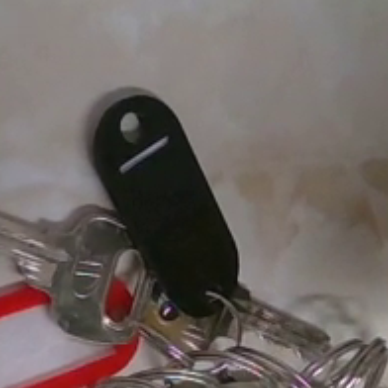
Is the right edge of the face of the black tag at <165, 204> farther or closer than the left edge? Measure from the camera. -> farther
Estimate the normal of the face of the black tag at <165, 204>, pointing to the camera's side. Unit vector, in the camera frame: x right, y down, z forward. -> [0.61, -0.07, -0.79]
